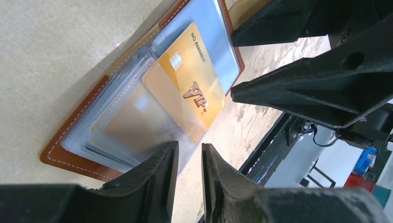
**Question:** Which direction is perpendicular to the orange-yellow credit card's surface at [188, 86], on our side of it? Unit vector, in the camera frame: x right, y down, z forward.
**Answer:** x=0.71, y=0.32, z=-0.62

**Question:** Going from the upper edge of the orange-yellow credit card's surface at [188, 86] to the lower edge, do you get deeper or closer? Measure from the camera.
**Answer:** Deeper

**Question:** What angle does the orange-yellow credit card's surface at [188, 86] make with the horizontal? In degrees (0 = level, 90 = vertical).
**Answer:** 5°

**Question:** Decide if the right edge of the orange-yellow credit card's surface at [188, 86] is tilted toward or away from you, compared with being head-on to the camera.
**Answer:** Away

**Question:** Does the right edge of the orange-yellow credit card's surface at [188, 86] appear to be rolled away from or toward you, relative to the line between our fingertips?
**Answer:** Away

